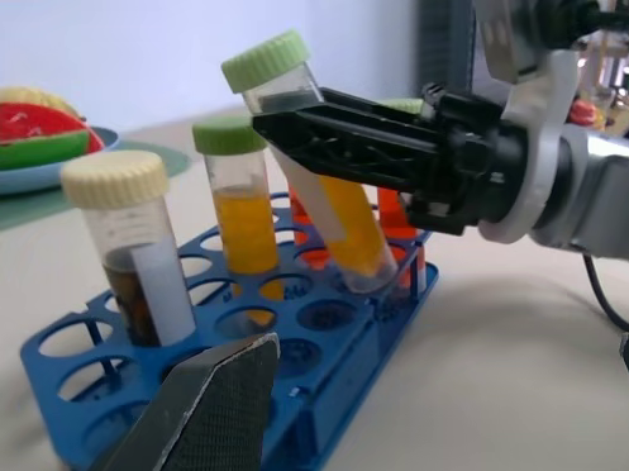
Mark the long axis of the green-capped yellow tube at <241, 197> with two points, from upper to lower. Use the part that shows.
<226, 115> and <255, 274>
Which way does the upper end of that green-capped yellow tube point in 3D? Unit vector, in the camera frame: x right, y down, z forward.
(-0.07, -0.87, -0.48)
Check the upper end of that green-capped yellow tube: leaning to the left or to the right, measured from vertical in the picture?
To the left
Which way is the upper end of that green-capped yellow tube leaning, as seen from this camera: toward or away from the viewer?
Toward the viewer
